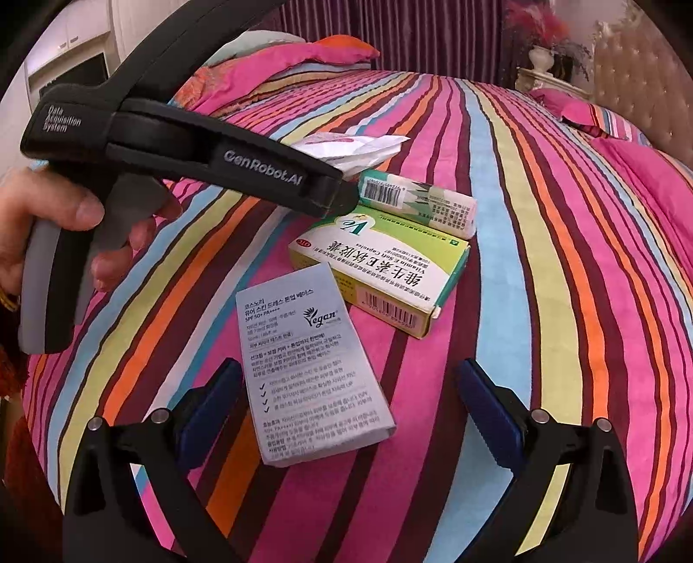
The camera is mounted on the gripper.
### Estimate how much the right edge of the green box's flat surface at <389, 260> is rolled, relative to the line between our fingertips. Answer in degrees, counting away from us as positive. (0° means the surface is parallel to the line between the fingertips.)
-7

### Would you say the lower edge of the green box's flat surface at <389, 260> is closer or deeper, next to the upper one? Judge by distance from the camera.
Closer.

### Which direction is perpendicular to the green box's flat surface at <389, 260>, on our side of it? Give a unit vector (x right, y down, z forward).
[-0.12, -0.65, -0.75]

